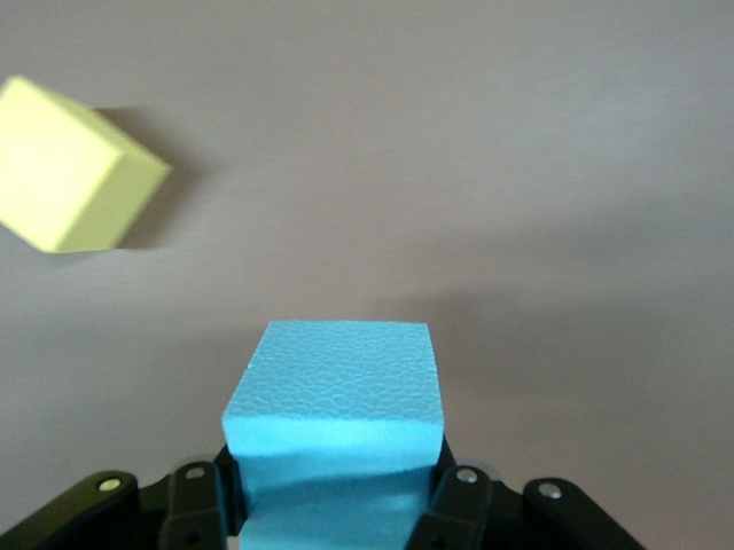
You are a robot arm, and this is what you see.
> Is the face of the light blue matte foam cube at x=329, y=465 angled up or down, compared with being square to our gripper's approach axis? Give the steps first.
Normal (right, down, forward): (-0.05, 0.28, -0.96)
Fingers: (0.01, -0.08, 1.00)
Result: Down.
